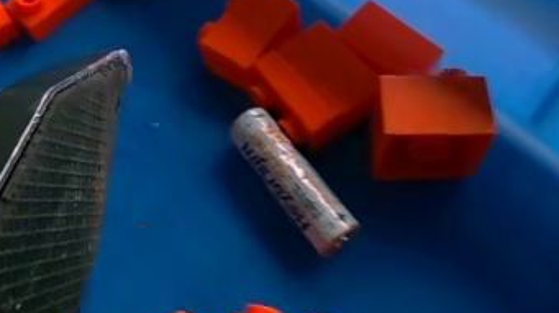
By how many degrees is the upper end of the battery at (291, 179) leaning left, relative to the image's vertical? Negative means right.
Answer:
37
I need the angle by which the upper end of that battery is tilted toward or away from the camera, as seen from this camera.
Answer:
away from the camera by 19°
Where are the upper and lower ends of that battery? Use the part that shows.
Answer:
(242, 114) and (342, 246)
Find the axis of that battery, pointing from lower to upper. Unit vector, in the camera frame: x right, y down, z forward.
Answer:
(-0.57, -0.74, 0.36)
